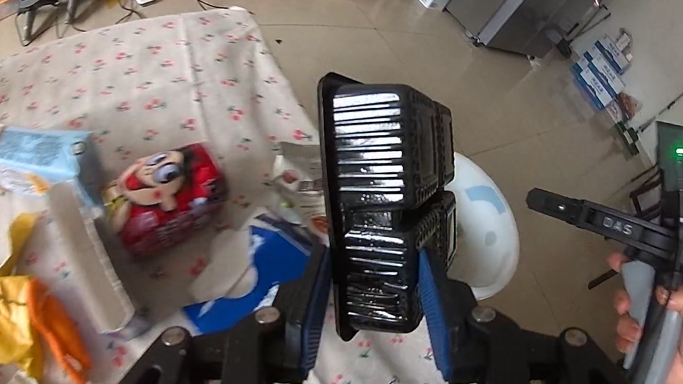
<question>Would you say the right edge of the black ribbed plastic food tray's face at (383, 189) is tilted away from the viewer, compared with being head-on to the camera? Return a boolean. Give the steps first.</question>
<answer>Normal (right, down, forward): [-0.33, 0.15, -0.93]
Result: false</answer>
